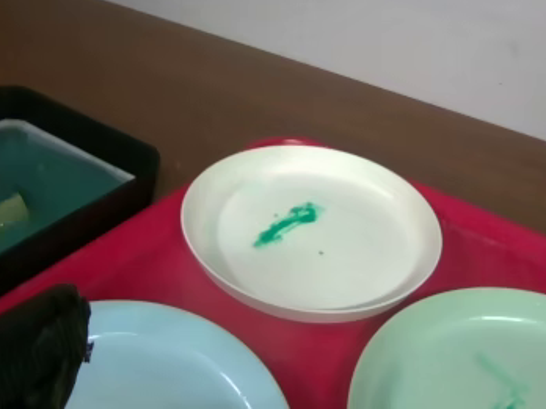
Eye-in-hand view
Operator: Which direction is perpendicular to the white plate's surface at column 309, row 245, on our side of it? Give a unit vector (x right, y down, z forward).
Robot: [0.09, -0.77, -0.64]
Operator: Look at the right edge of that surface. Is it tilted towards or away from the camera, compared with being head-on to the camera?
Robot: Away.
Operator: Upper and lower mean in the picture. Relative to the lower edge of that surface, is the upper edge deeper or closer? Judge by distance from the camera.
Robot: Deeper.
